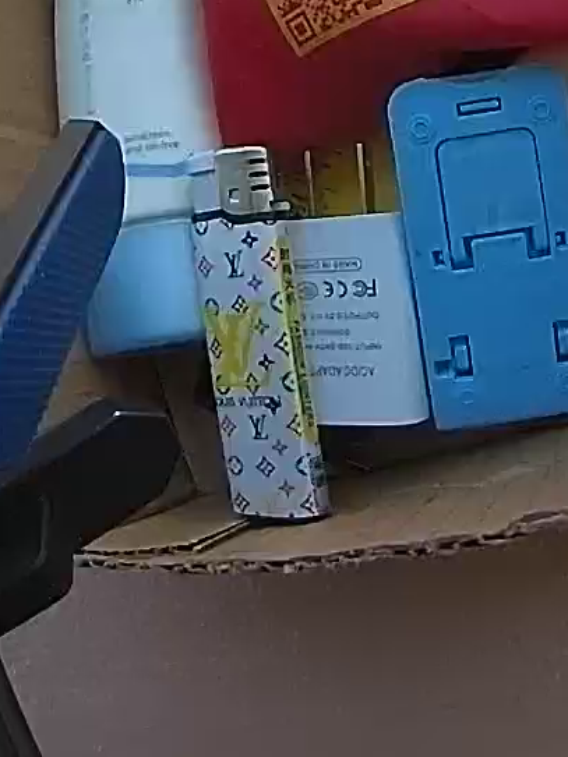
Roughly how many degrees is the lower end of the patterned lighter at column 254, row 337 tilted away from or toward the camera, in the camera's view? 4 deg away
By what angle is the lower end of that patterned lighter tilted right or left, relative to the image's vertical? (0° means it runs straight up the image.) 7 deg right
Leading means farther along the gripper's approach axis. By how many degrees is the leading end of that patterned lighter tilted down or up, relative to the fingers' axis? 51 deg up
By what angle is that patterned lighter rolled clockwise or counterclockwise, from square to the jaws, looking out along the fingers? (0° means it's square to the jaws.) 9 deg counterclockwise
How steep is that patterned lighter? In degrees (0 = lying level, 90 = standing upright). 2 deg
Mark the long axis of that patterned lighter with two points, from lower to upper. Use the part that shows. column 279, row 524 and column 234, row 148
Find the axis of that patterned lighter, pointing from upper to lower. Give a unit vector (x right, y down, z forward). (0.11, 0.99, 0.11)
